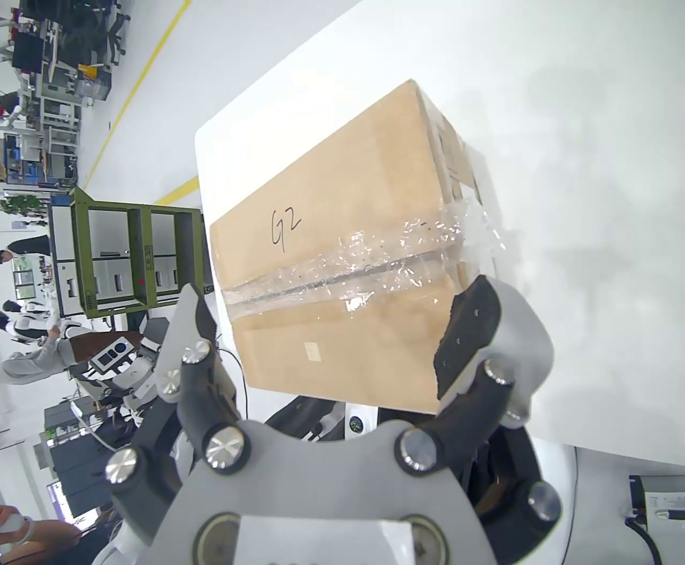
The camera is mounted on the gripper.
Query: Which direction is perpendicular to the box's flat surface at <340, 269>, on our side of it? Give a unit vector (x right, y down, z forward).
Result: (-0.59, 0.18, -0.78)
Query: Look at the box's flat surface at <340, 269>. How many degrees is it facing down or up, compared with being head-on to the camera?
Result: Down by 10 degrees.
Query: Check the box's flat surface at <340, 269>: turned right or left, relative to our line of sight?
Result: Left.
